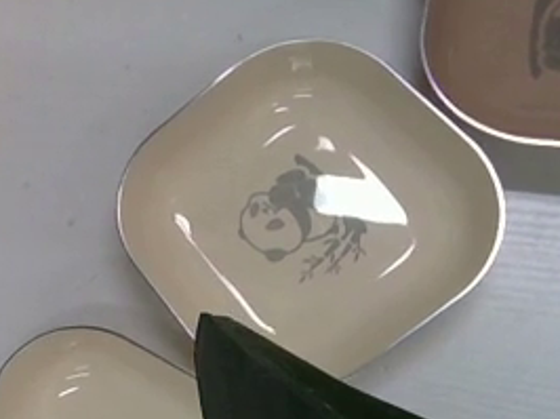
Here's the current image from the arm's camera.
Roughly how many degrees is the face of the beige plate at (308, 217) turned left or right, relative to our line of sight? 4° left
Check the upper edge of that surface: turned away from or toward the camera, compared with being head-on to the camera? away
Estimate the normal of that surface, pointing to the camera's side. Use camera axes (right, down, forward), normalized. [-0.10, -0.27, -0.96]
